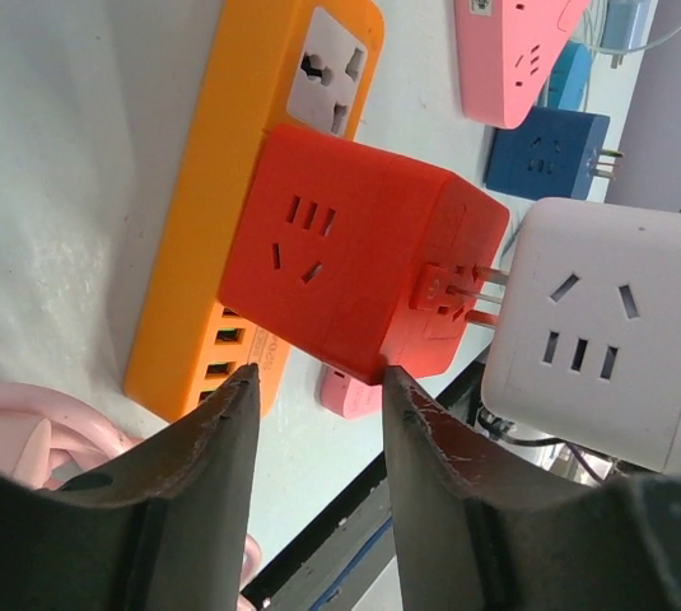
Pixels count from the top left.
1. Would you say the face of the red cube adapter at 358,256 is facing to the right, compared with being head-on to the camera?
No
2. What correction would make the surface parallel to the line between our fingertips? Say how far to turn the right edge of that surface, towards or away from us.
Turn it away from us by 33 degrees
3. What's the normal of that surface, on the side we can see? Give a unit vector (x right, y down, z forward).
(-0.52, -0.04, -0.85)
